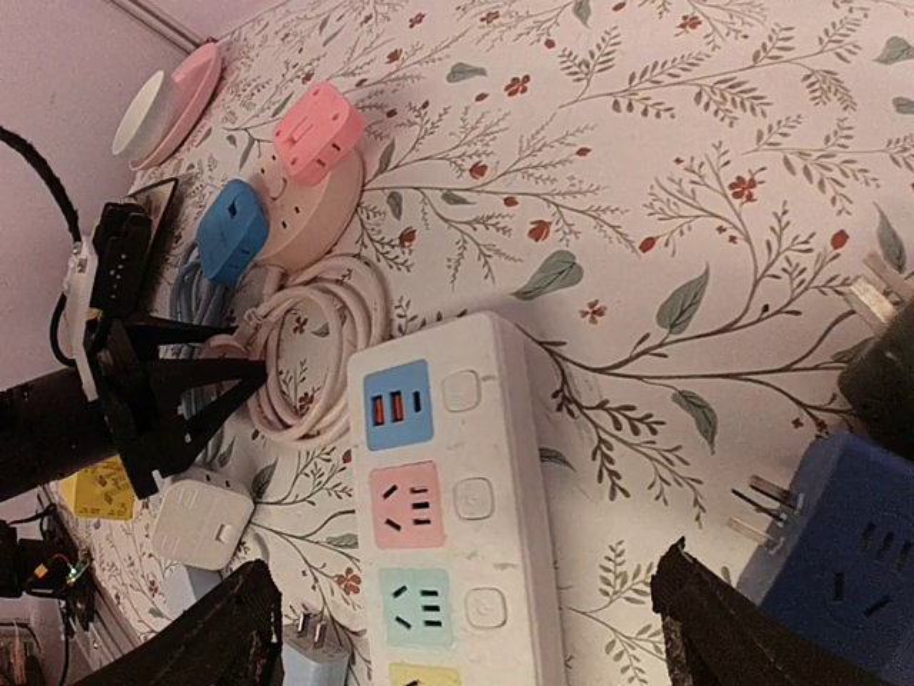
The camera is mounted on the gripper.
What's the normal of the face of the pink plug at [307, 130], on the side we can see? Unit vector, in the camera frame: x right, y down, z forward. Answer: [-0.48, -0.16, -0.86]
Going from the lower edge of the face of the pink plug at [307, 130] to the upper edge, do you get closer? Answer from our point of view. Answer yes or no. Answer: no
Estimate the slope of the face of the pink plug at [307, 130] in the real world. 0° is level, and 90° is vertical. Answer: 5°
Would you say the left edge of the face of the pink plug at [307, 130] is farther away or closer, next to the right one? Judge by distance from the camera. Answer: farther away
